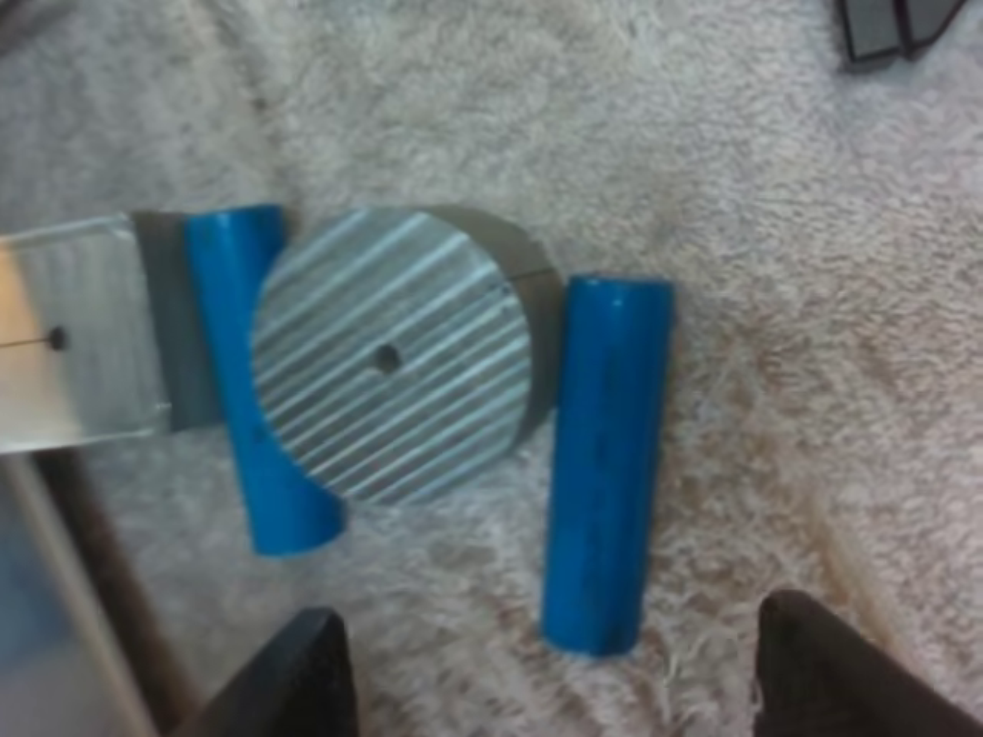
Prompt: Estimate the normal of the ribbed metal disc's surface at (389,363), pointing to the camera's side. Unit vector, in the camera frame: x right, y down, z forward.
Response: (-0.30, 0.15, -0.94)

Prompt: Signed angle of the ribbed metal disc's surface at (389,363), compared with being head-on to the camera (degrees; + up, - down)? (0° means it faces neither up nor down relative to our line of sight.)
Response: -9

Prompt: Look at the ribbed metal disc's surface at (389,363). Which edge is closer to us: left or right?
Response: The right edge

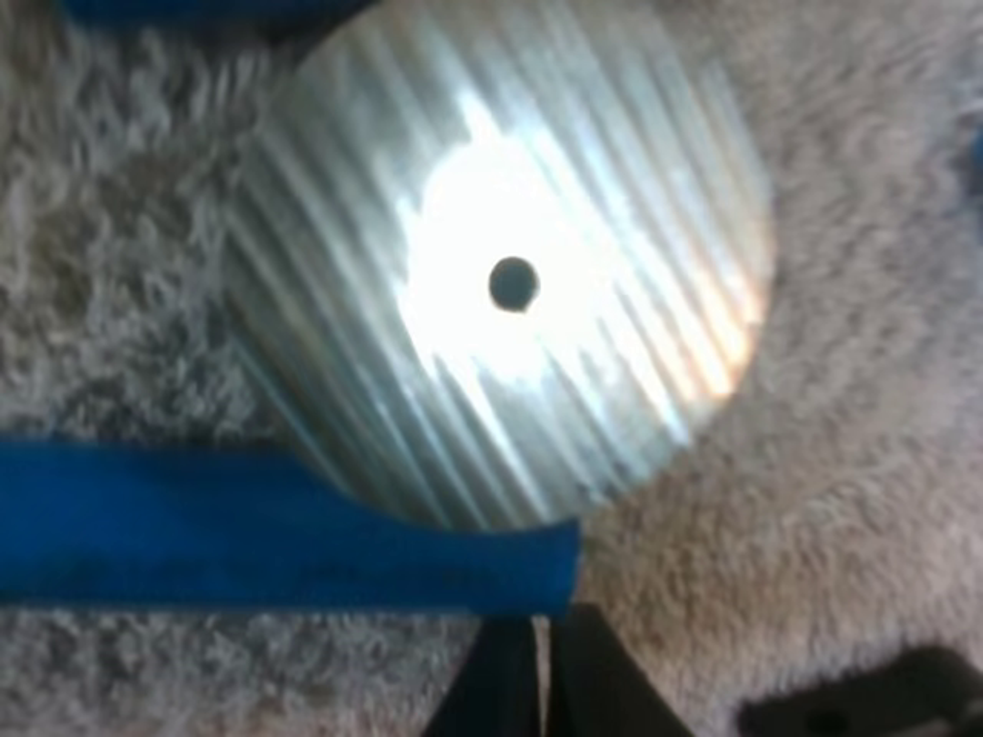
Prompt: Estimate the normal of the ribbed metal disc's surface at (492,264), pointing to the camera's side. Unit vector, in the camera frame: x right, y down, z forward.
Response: (0.18, 0.31, -0.93)

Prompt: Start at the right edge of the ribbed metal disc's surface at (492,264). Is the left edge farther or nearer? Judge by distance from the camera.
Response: Nearer

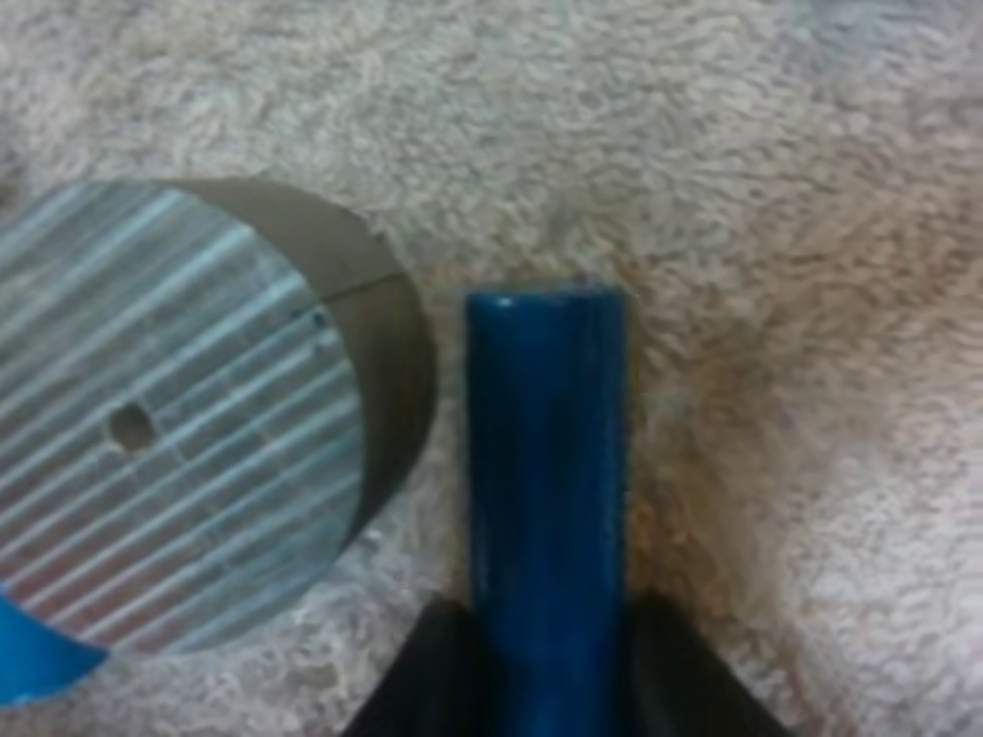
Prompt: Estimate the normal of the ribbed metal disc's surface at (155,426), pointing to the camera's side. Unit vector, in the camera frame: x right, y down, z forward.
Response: (-0.17, 0.21, -0.96)

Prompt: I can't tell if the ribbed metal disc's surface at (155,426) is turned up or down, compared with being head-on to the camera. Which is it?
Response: Down

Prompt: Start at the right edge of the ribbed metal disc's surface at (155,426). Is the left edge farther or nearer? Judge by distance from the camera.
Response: Farther

